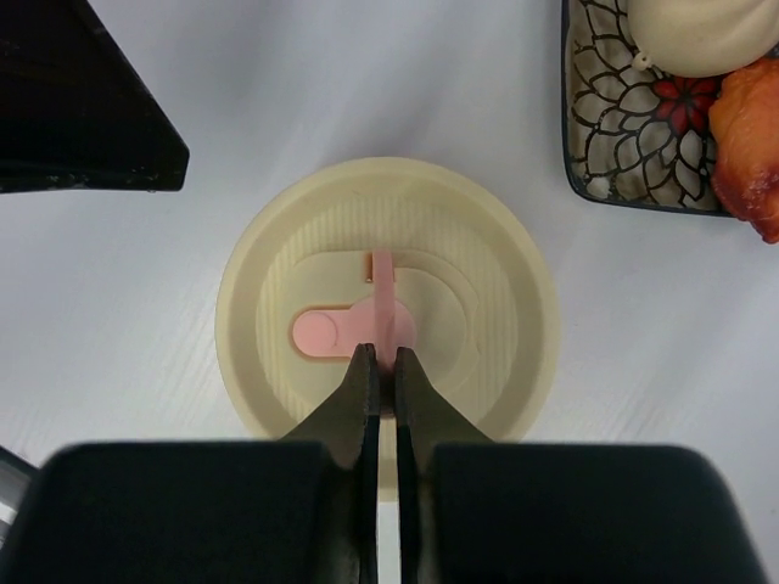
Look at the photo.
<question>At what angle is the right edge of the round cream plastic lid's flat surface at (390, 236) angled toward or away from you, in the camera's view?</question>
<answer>6 deg toward.</answer>
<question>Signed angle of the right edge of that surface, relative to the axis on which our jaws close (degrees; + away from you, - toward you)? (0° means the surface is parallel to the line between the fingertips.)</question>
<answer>-6</answer>
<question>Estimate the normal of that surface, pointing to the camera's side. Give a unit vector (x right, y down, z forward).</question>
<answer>x=-0.11, y=0.01, z=-0.99</answer>
